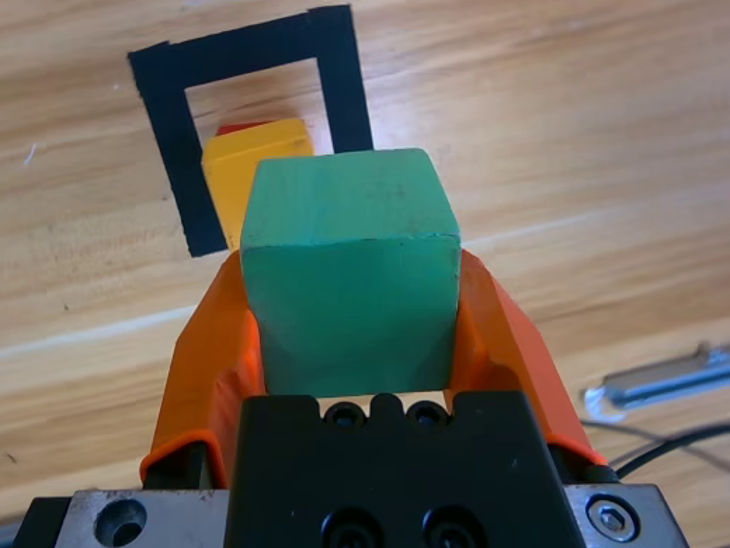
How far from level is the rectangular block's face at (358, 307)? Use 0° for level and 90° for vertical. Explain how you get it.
Normal (right, down, forward): x=0.08, y=0.55, z=-0.83
Up: x=0.19, y=0.43, z=-0.88
Result: 9°

